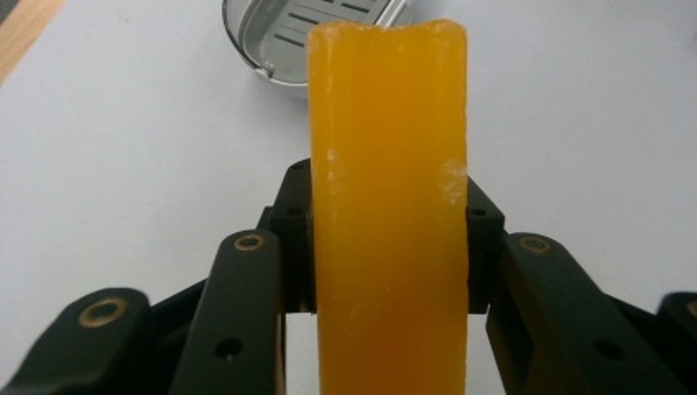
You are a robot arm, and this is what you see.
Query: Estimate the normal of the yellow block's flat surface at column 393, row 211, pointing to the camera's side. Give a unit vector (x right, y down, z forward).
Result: x=0.04, y=0.07, z=-1.00
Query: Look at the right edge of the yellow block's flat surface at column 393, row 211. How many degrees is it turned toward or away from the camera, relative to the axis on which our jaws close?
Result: away by 2 degrees
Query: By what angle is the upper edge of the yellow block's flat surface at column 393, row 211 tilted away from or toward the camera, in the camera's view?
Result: toward by 6 degrees
